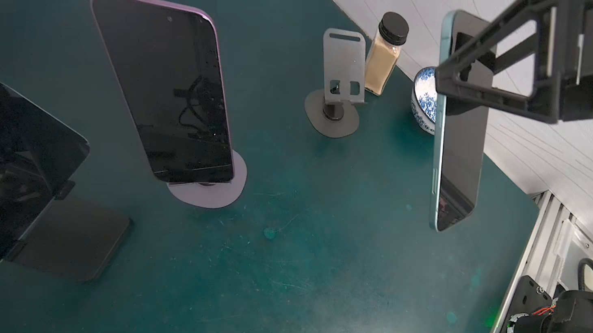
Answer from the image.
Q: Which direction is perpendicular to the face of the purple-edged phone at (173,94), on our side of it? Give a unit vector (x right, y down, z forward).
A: (0.11, 0.59, -0.80)
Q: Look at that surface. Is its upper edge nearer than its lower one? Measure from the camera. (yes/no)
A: Yes
